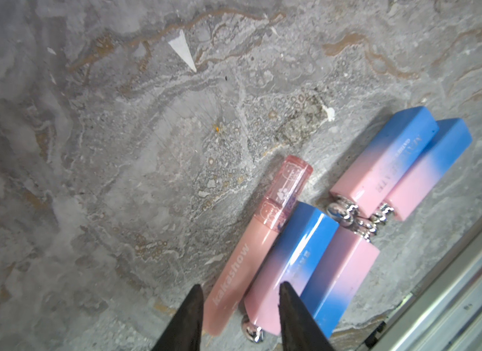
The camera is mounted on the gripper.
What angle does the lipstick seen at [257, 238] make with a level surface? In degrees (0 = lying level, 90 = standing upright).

0°

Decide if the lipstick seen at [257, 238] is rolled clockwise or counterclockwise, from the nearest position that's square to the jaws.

Clockwise

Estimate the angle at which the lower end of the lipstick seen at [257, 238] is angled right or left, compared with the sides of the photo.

Left by 29°

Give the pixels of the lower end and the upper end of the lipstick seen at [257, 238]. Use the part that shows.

[205, 331] and [301, 159]

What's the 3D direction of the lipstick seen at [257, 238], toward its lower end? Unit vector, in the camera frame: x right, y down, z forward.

(-0.51, 0.86, -0.04)

